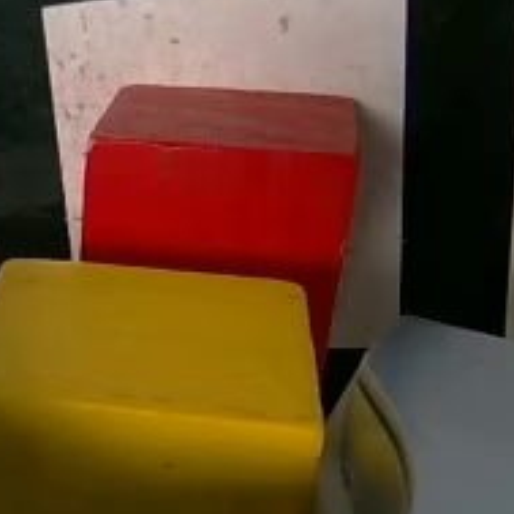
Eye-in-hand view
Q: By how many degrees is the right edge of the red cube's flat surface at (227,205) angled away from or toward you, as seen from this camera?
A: 4° toward
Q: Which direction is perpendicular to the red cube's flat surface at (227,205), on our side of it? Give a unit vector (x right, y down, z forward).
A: (-0.05, 0.03, -1.00)
